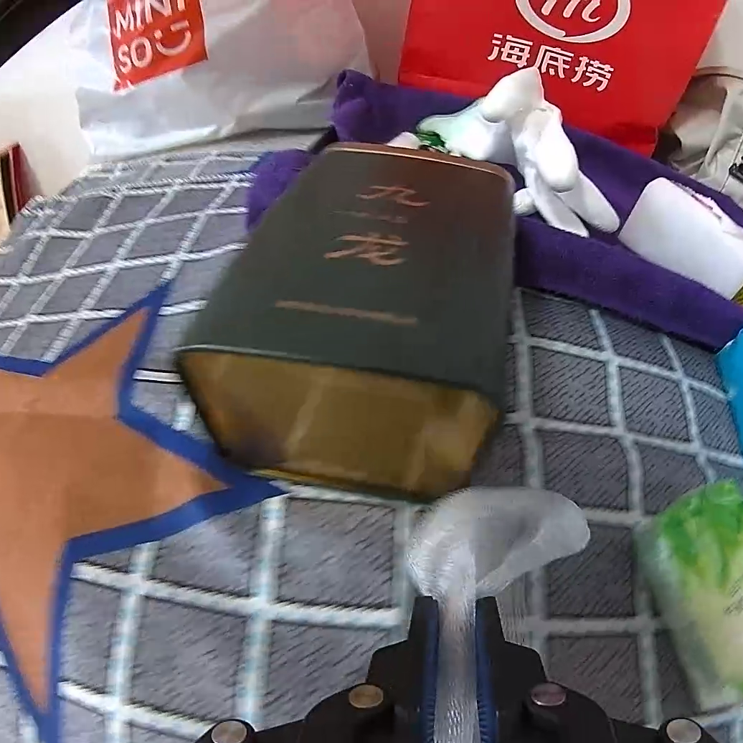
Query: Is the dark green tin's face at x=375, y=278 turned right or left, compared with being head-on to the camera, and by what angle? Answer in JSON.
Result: {"direction": "right", "degrees": 5}
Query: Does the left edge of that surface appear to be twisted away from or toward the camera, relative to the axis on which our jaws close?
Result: Toward.
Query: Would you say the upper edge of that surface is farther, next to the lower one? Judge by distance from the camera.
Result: Yes.
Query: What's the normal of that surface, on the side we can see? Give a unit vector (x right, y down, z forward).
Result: [0.03, -0.62, -0.78]
